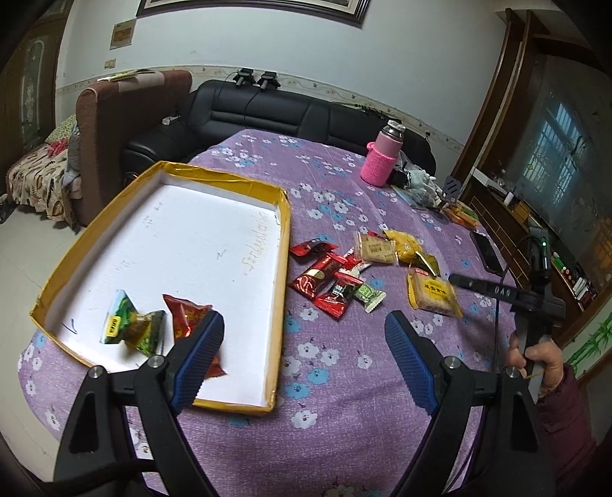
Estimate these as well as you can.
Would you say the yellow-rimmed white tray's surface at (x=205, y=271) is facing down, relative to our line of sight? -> Nope.
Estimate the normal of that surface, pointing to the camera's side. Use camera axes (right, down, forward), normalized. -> [0.32, -0.72, -0.62]
